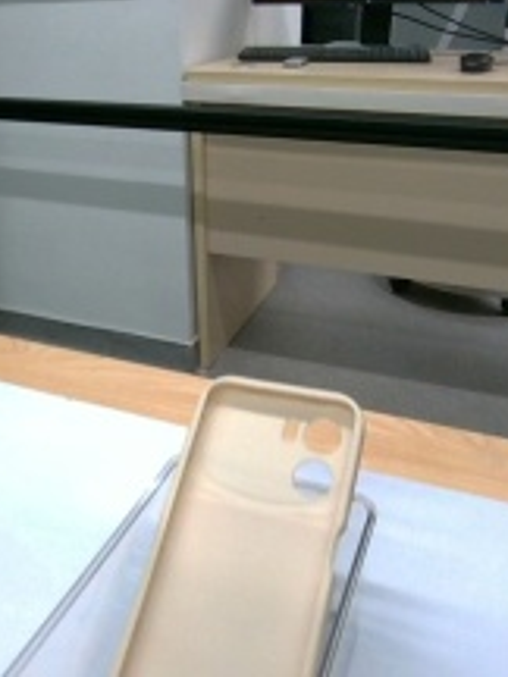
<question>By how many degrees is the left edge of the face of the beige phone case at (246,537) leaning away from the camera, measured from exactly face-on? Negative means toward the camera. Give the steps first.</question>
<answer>Normal (right, down, forward): x=-0.12, y=-0.52, z=-0.85
Result: 7</answer>
